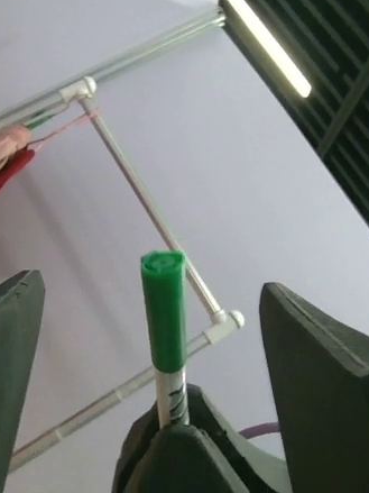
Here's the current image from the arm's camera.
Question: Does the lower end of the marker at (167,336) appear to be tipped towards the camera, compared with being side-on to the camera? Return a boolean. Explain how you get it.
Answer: Ends: lower (174,426); upper (160,251)
Axis, upper to lower (right, down, forward): [0.03, 0.79, 0.61]
Result: False

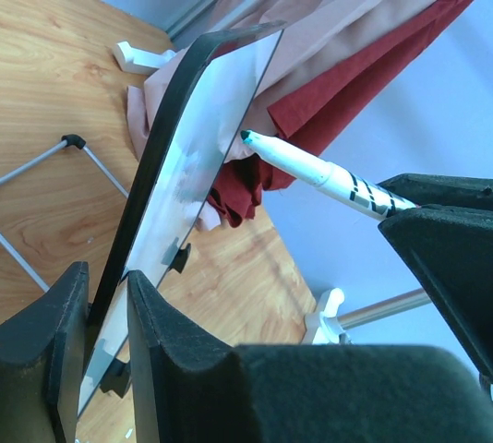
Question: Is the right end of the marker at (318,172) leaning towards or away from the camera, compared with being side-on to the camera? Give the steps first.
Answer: Ends: right (408,217); left (240,134)
Axis, left to right (right, down, forward): [0.83, 0.41, 0.37]
Result: Away from the camera.

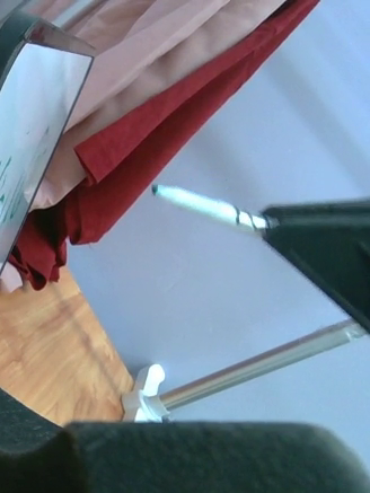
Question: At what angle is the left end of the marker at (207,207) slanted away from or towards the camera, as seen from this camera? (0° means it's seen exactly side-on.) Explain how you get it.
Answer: Ends: left (151,187); right (269,229)
Axis, right to left (right, down, forward): [-0.86, -0.37, -0.35]
Result: Towards the camera by 21°.

